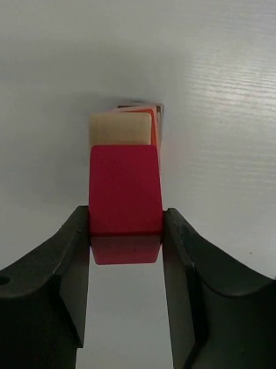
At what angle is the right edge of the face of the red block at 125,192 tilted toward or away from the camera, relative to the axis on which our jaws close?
0°
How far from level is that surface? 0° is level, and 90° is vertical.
42°
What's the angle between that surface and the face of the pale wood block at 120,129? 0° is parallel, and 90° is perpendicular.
23°
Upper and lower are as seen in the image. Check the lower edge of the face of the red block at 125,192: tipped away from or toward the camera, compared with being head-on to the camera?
toward
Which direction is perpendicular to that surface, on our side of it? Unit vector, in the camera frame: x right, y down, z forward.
[0.01, -0.43, -0.90]
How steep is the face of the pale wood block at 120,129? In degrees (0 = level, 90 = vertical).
20°
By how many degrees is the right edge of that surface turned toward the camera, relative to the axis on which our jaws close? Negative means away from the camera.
4
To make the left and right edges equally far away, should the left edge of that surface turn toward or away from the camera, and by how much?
turn it 5° toward the camera
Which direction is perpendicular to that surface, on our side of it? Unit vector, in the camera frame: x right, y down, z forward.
[-0.04, -0.06, -1.00]
